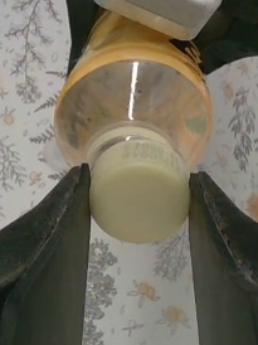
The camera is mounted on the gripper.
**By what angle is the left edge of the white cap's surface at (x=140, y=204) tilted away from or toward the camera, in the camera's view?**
3 degrees toward

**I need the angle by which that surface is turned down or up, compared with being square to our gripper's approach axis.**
26 degrees up

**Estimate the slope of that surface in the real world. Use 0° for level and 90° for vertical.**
51 degrees

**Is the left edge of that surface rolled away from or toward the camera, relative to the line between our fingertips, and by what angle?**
3 degrees toward

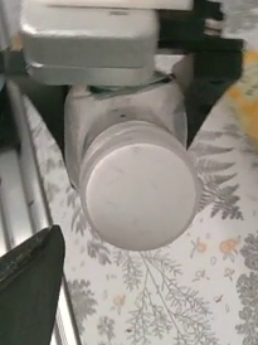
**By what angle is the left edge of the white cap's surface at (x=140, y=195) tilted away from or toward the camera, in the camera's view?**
5 degrees toward

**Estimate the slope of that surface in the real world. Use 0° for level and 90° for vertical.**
42 degrees

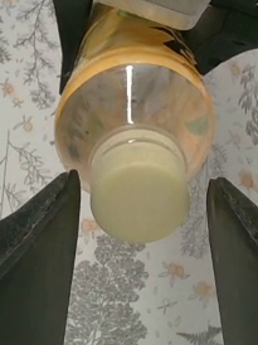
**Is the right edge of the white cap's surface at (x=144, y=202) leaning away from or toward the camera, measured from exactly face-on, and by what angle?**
0 degrees

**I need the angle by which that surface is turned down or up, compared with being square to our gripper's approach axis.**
20 degrees up

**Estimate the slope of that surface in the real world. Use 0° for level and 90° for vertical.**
55 degrees

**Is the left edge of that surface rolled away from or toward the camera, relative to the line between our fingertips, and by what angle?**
1 degree toward

